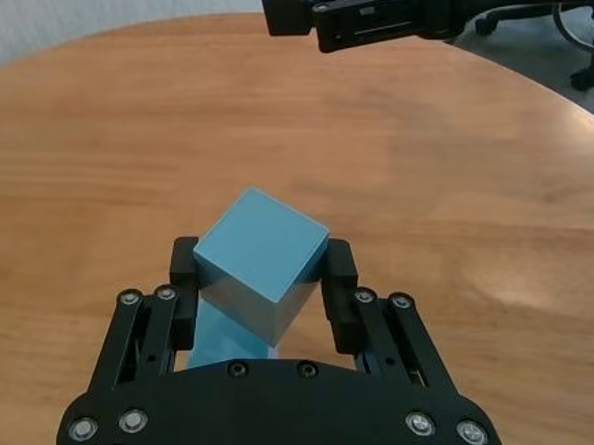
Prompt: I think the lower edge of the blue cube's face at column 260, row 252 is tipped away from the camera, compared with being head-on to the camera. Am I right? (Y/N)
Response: N

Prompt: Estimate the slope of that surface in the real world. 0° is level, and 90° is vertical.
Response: 8°

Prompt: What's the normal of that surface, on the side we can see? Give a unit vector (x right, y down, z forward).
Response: (0.08, -0.57, -0.82)

